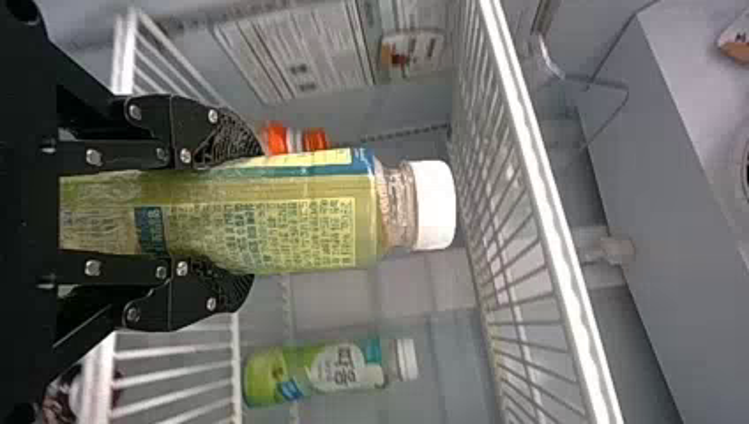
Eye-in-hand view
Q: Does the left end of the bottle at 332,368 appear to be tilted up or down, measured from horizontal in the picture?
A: Down.
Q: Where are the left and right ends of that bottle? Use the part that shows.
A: 242,383 and 415,355
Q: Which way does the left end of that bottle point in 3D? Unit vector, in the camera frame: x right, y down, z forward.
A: x=-0.98, y=0.18, z=0.06
